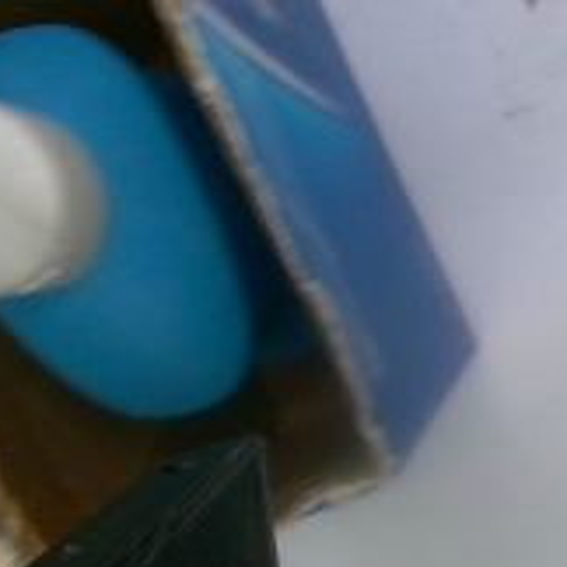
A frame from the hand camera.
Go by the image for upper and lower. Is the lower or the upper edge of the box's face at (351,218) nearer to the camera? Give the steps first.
Normal (right, down, forward): x=0.85, y=-0.40, z=-0.33
Result: lower

